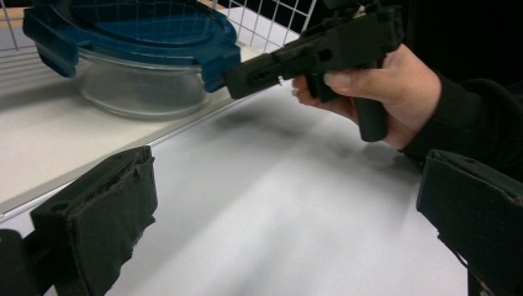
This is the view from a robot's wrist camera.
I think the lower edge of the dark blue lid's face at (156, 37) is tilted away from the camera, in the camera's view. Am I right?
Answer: Nope.
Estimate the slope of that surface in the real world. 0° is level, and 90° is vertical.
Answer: 3°.
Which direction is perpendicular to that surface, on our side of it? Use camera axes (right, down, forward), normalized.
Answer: (0.25, -0.69, -0.68)
